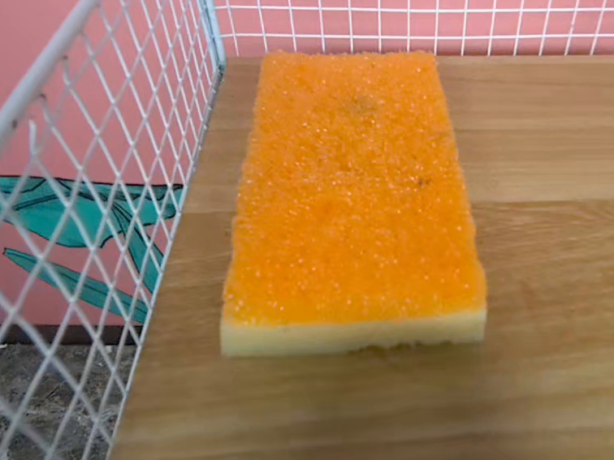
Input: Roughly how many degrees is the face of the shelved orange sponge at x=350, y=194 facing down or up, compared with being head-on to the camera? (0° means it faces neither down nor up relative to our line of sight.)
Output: up by 47 deg
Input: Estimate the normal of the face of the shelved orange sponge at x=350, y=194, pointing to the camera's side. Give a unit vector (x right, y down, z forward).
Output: [-0.08, -0.69, -0.72]
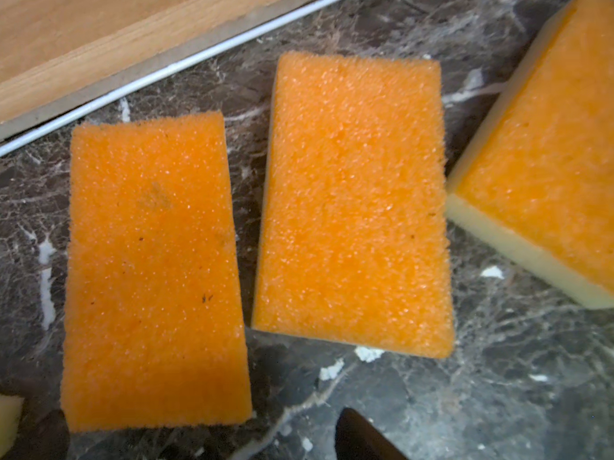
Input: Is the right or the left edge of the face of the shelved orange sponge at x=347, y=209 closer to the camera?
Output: left
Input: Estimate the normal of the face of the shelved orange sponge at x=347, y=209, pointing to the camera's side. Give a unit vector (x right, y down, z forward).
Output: [0.26, -0.30, -0.92]
